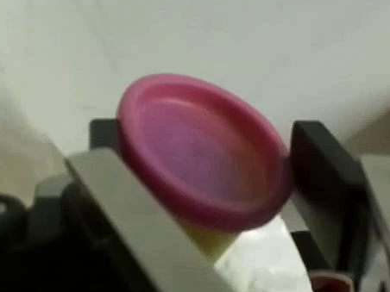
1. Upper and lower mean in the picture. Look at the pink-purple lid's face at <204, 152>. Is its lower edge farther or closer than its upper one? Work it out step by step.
Normal (right, down, forward): [0.43, -0.69, -0.59]
Result: closer
